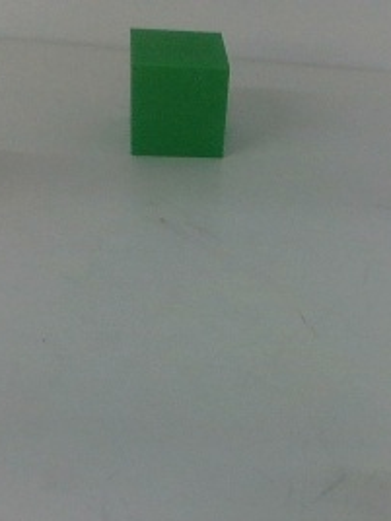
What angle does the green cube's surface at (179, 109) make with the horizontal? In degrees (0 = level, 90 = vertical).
84°
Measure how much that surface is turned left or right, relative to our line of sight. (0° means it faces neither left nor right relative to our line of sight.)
0°
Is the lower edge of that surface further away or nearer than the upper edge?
Further away
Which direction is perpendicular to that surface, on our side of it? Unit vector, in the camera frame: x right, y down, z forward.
(0.01, 0.62, -0.78)
